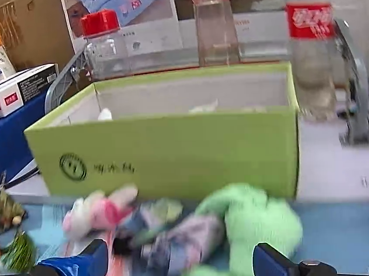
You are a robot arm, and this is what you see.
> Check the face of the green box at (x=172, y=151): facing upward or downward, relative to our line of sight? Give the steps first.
Normal (right, down, forward): x=-0.27, y=0.45, z=-0.85
Result: Down.
